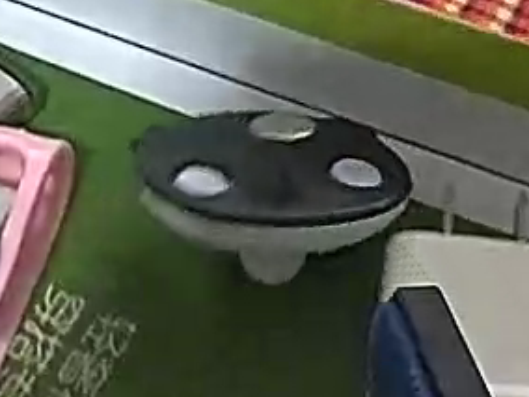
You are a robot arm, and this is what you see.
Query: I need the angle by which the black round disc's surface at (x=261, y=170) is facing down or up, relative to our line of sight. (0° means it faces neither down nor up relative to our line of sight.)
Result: 54 degrees up.
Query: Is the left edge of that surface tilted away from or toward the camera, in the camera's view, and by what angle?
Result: 5 degrees away from the camera.
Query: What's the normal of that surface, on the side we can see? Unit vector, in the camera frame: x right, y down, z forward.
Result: x=-0.05, y=-0.79, z=-0.61
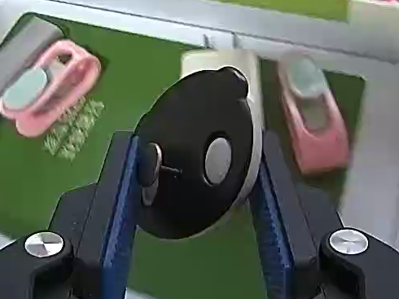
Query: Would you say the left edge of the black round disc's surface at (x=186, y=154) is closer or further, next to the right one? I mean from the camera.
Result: Further.
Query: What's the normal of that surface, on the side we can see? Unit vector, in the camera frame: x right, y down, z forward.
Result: x=-0.66, y=-0.21, z=-0.72
